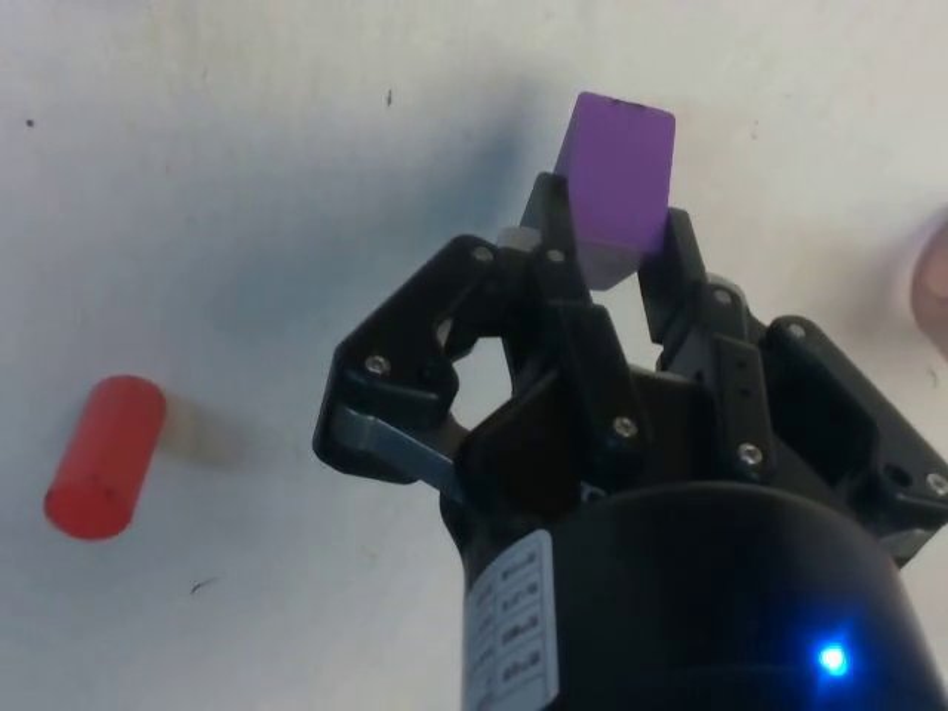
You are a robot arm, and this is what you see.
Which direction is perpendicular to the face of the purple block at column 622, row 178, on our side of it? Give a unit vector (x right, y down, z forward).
[0.09, -0.32, -0.94]

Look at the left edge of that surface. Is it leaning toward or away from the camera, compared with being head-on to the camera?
Toward.

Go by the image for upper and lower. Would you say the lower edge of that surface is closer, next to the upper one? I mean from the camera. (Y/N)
Y

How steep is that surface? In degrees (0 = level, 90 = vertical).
54 degrees.

